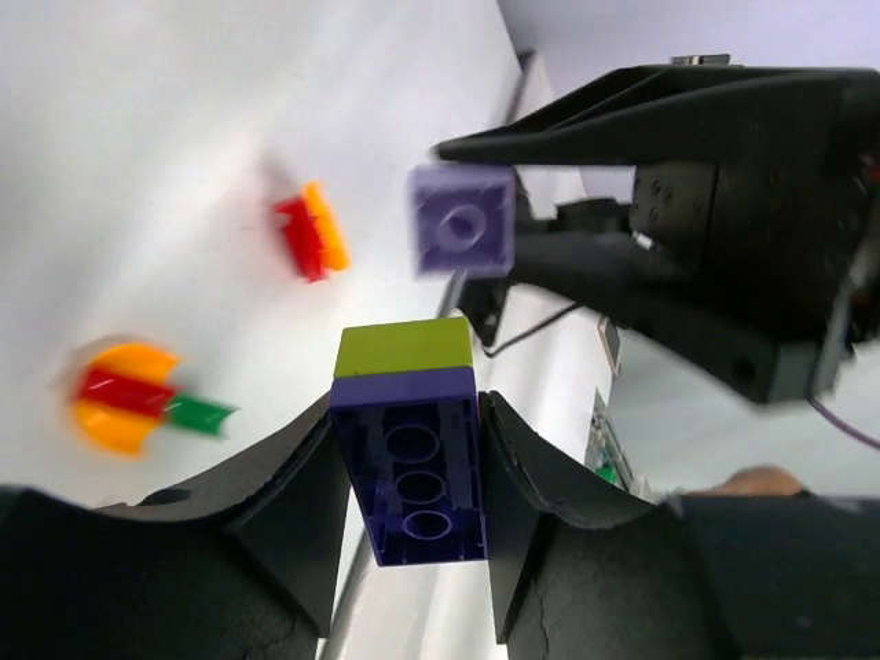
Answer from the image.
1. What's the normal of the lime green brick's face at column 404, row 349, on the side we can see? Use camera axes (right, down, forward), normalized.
[-0.13, -0.78, -0.61]
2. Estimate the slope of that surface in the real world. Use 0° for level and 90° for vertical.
79 degrees.
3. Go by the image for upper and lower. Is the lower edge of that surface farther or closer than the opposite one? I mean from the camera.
Closer.
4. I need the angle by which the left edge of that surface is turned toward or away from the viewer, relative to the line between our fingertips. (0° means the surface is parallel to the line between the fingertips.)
Away by 8 degrees.
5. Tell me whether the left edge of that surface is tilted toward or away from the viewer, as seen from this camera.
Away.
